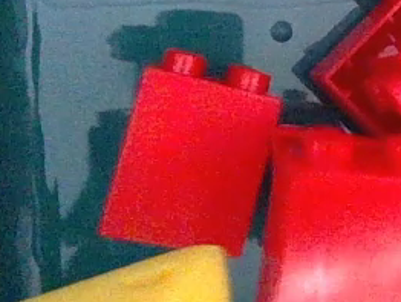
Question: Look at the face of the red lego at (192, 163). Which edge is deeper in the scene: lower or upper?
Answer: Lower.

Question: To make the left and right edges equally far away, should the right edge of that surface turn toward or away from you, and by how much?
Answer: 0 deg.

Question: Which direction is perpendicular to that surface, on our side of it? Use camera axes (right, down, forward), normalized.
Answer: [0.01, 0.15, -0.99]

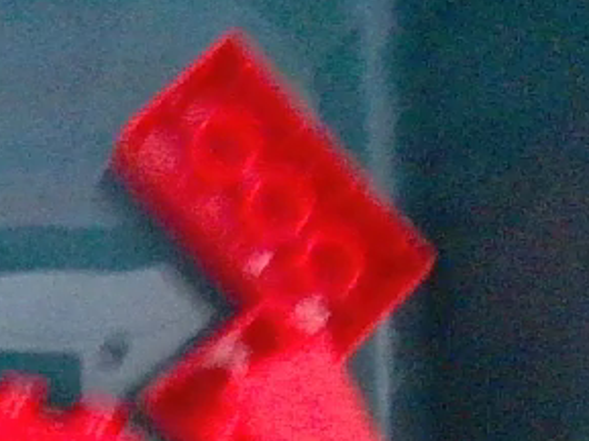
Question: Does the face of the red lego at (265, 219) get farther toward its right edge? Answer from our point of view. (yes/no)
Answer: Yes.

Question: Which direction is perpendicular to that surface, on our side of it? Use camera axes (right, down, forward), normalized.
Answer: [0.28, -0.17, -0.95]

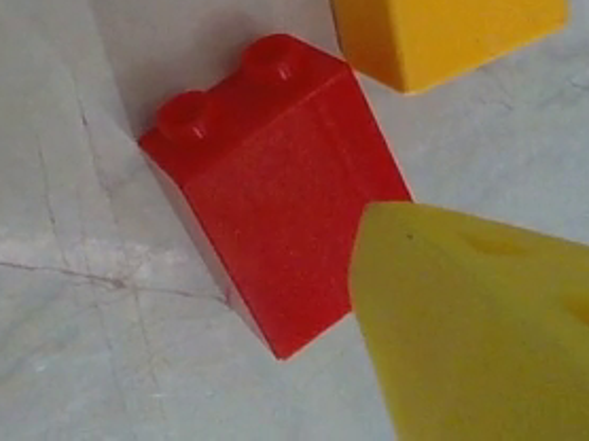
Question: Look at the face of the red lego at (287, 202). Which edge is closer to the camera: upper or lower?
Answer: Upper.

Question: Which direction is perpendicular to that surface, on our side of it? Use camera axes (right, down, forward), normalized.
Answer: [0.53, 0.43, -0.73]

